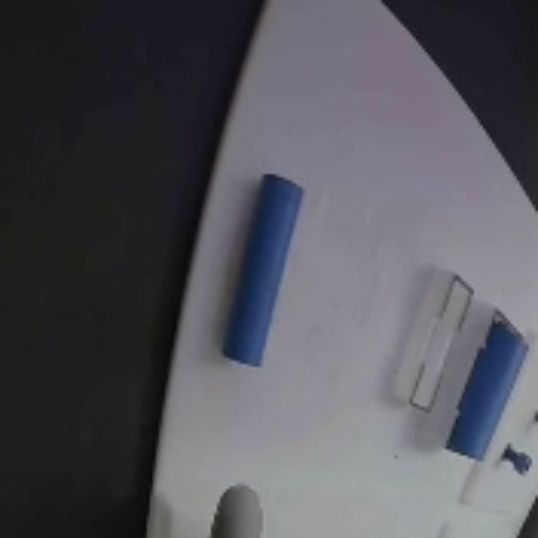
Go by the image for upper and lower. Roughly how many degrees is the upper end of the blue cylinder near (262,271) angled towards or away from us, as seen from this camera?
Away by 2 deg
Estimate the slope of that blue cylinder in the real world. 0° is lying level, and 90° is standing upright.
1 deg
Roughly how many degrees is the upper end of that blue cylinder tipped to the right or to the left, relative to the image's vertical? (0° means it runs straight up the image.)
Right by 13 deg
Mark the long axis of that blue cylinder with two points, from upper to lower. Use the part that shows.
(285,178) and (241,362)
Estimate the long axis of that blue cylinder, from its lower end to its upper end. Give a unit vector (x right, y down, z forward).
x=0.28, y=-0.96, z=0.04
